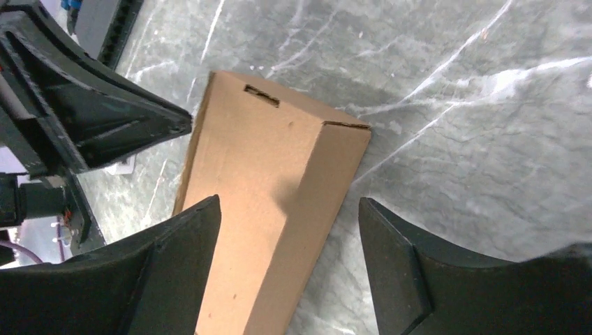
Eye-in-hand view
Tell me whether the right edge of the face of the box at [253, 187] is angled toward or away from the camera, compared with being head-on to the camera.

toward

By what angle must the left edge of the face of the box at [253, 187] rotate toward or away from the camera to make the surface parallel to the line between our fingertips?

turn it 37 degrees toward the camera

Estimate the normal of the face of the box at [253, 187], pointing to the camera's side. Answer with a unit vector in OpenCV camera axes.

x=-0.62, y=0.04, z=-0.78

